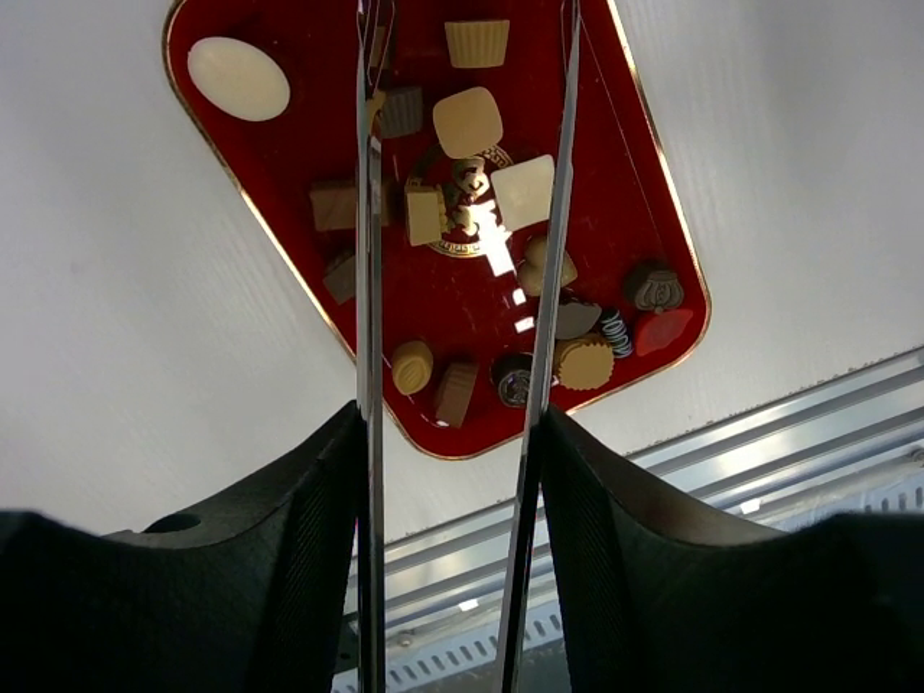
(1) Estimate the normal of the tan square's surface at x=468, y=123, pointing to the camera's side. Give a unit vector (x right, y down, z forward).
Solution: x=0.07, y=0.41, z=-0.91
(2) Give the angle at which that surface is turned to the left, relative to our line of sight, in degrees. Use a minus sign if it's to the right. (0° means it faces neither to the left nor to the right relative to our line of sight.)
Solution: -5
